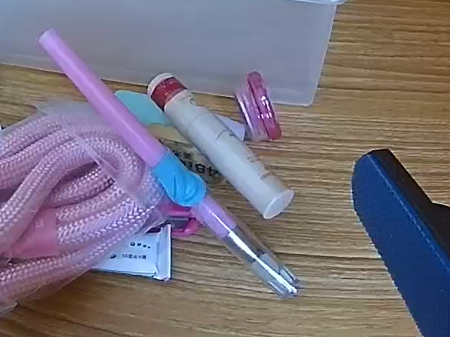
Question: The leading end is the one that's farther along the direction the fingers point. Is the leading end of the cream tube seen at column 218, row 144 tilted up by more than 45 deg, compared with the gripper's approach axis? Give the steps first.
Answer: Ends: upper column 154, row 78; lower column 283, row 210
Axis, lower to upper (right, down, forward): (-0.63, -0.67, 0.39)
Fingers: (-0.14, -0.53, 0.83)
Result: nope

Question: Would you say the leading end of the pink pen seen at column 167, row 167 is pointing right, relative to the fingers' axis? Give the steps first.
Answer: Ends: upper column 43, row 34; lower column 296, row 294
Axis, lower to upper (right, down, forward): (-0.71, -0.71, 0.02)
Fingers: (-0.14, -0.53, 0.83)
Result: nope

